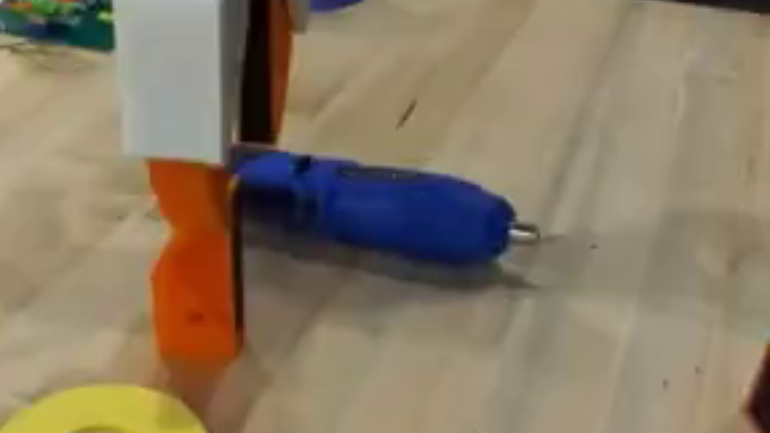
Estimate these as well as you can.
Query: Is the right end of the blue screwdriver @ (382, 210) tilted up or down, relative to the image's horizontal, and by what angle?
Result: 12 degrees down
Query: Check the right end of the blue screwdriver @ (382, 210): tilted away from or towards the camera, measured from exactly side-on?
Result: towards the camera
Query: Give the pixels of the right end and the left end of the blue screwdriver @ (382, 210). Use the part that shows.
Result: (537, 243) and (230, 178)
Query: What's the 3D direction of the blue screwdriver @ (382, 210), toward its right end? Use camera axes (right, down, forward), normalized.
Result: [0.95, 0.21, -0.24]
